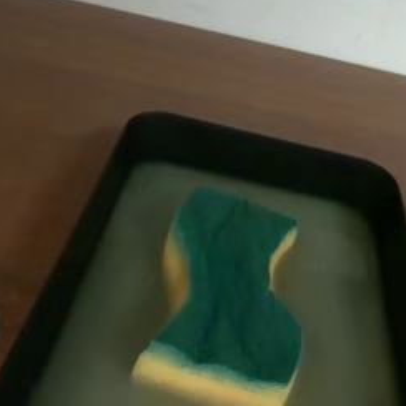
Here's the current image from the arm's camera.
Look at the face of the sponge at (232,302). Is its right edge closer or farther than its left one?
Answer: Farther
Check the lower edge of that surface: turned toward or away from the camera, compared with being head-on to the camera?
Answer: Toward
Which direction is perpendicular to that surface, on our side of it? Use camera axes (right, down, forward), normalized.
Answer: [0.19, -0.72, -0.67]
